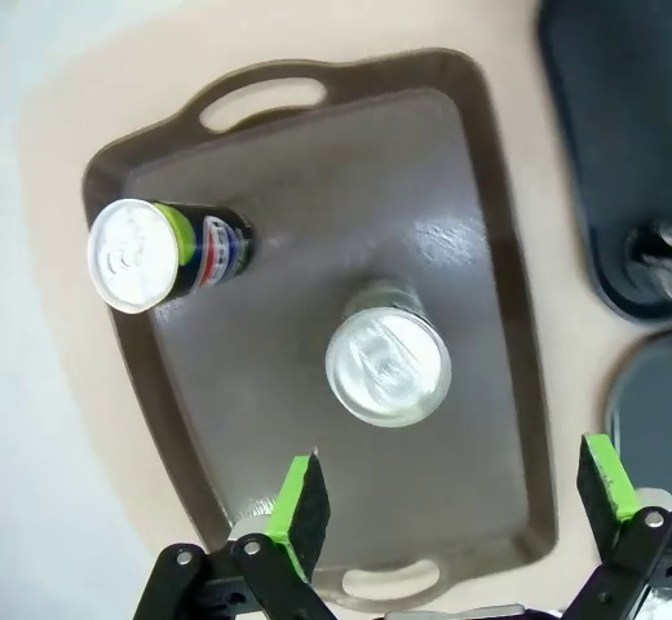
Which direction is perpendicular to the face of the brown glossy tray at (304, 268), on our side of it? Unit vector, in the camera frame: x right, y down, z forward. [-0.12, 0.21, -0.97]
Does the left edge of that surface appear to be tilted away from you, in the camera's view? yep
